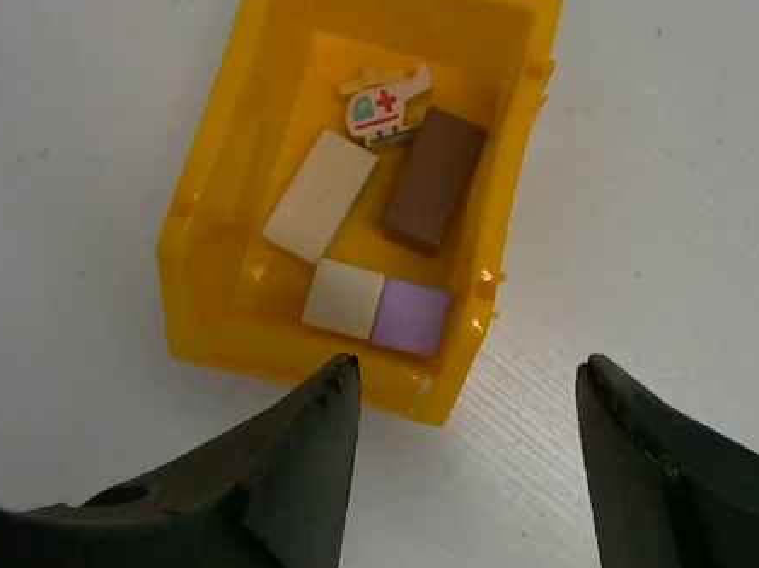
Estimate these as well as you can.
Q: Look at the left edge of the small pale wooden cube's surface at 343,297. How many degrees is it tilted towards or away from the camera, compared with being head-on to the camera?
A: 6 deg away
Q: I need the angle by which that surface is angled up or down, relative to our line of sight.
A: 5 deg up
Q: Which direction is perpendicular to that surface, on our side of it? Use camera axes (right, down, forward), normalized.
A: x=-0.05, y=-0.10, z=-0.99
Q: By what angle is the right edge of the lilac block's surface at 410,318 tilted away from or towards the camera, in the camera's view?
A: 2 deg away
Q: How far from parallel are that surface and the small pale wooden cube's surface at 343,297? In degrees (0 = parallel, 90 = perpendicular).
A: 4 deg
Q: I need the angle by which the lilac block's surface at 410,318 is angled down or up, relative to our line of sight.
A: 0 deg
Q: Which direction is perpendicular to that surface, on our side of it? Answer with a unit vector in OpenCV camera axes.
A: x=0.00, y=-0.06, z=-1.00
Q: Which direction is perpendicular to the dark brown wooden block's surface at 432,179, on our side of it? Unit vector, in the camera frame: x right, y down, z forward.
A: x=-0.06, y=-0.09, z=-0.99
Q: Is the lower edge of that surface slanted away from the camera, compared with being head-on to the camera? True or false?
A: False
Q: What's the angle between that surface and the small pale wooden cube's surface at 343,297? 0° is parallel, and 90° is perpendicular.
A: 1 deg
